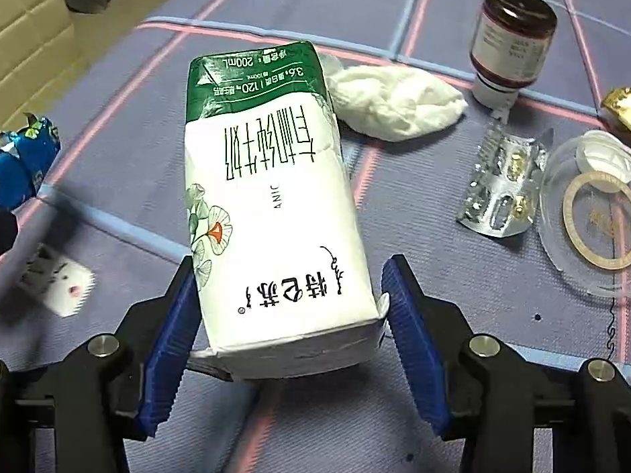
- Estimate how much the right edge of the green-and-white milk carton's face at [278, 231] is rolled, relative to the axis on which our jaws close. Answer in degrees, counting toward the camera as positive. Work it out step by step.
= Normal (right, down, forward): (-0.04, -0.39, -0.92)
Line between the fingertips: (1.00, 0.00, 0.05)
Result: 5
